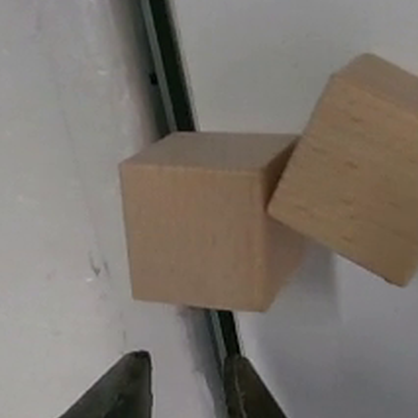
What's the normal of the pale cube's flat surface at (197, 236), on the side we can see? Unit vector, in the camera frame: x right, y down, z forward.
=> x=-0.36, y=0.28, z=-0.89
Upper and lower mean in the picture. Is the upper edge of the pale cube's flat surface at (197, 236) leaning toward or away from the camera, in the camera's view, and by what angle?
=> toward by 20°
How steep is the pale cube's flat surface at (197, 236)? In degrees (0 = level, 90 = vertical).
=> 2°
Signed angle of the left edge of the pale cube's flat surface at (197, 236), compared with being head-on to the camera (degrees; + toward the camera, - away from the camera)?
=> -23
